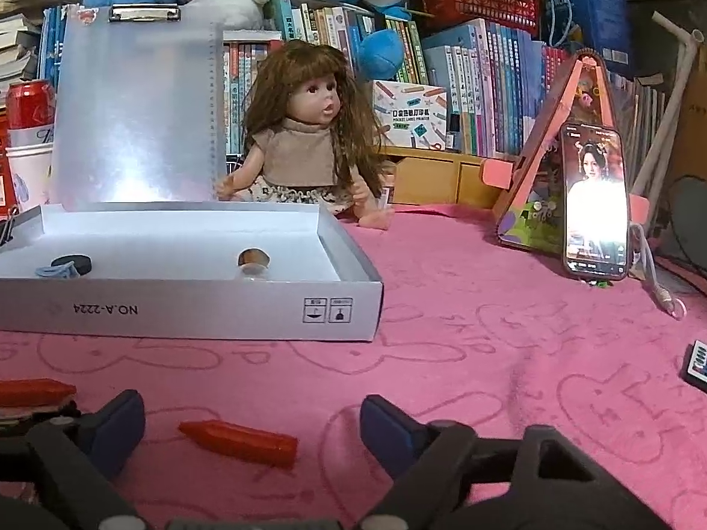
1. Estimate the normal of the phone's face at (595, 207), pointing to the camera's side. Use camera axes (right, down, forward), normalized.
(-0.20, -0.16, -0.97)
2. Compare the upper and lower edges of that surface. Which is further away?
the upper edge
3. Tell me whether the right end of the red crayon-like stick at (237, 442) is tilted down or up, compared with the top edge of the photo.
down
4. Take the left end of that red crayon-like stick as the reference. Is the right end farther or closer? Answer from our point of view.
closer
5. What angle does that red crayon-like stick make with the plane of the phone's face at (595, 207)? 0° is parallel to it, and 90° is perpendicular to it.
8°
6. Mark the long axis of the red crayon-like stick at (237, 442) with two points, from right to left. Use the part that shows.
(296, 455) and (179, 426)
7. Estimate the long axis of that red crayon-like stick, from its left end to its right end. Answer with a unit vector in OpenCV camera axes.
(0.99, 0.13, -0.08)
